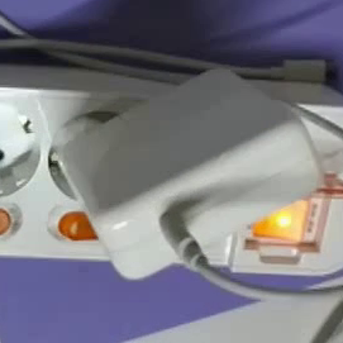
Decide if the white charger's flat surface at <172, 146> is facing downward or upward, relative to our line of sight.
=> up
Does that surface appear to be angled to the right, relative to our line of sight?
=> no
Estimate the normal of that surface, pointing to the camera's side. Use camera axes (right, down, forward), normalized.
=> [-0.37, -0.80, -0.47]
